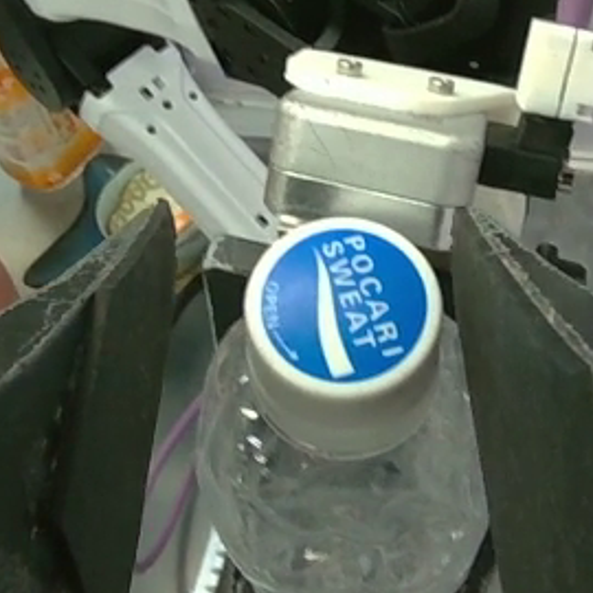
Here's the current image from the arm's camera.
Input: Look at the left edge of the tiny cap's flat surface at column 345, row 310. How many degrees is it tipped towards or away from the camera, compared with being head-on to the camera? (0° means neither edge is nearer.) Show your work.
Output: Normal (right, down, forward): [-0.06, -0.41, -0.91]
Result: away from the camera by 1 degree
